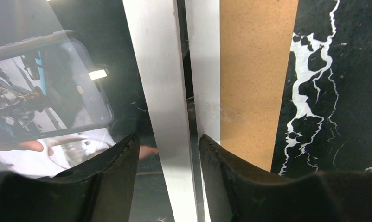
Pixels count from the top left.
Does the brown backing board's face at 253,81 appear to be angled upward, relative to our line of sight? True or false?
false
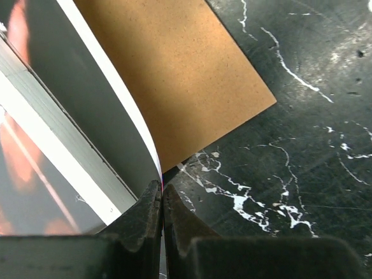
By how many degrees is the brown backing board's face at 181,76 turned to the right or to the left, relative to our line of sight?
to the left by 15 deg
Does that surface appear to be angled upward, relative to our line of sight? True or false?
false
